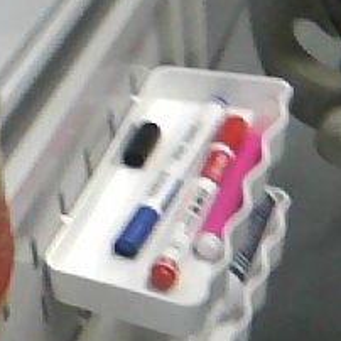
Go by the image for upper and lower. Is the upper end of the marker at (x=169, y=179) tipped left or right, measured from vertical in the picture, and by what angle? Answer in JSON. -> {"direction": "right", "degrees": 31}
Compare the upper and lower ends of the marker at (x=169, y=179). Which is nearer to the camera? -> lower
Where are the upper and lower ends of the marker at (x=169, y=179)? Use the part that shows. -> (x=218, y=97) and (x=121, y=256)
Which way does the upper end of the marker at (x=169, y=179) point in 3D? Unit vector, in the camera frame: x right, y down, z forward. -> (0.33, -0.60, 0.73)
